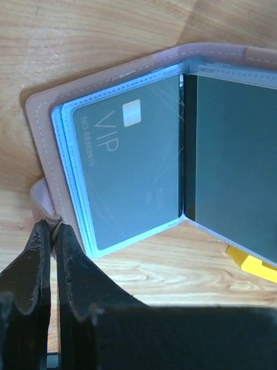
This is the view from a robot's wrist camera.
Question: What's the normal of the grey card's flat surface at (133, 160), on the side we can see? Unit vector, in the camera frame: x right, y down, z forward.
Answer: (0.45, 0.47, -0.75)

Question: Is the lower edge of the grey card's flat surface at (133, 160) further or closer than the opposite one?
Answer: Further.

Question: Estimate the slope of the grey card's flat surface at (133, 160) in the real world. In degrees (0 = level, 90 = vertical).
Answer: 4 degrees.

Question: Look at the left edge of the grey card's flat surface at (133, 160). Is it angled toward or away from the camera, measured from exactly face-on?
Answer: Toward.

